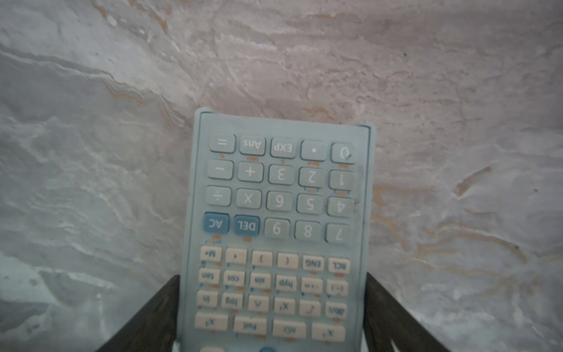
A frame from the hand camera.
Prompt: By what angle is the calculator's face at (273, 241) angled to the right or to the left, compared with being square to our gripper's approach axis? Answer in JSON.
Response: {"direction": "none", "degrees": 0}

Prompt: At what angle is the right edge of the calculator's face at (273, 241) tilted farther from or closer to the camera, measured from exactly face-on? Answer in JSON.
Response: {"direction": "farther", "degrees": 2}

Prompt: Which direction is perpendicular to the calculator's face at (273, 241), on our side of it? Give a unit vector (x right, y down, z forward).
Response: [0.07, -0.01, -1.00]

